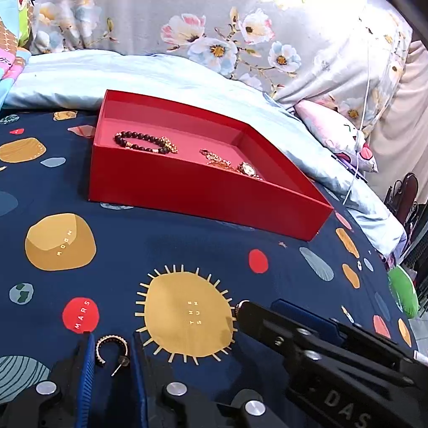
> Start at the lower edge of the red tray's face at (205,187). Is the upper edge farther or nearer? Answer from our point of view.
nearer
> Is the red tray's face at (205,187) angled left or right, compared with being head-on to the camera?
right
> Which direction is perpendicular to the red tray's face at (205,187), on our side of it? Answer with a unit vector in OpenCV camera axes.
[0.25, 0.62, -0.74]
